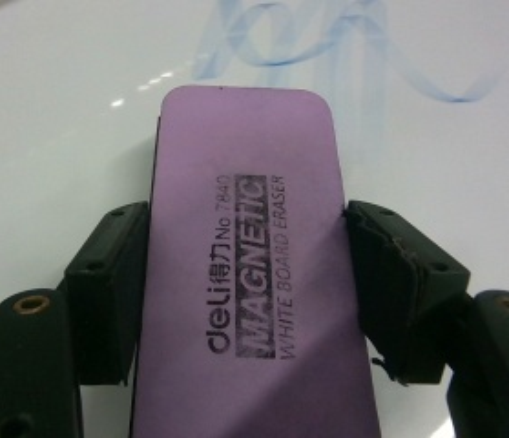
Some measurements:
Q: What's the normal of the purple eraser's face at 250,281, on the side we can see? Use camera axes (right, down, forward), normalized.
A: x=0.13, y=-0.44, z=-0.89
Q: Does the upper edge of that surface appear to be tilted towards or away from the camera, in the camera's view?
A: Away.
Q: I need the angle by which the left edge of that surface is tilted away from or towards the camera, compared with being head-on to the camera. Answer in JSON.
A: {"direction": "towards", "degrees": 8}
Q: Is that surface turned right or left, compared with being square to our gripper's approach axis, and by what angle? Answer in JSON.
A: {"direction": "right", "degrees": 3}
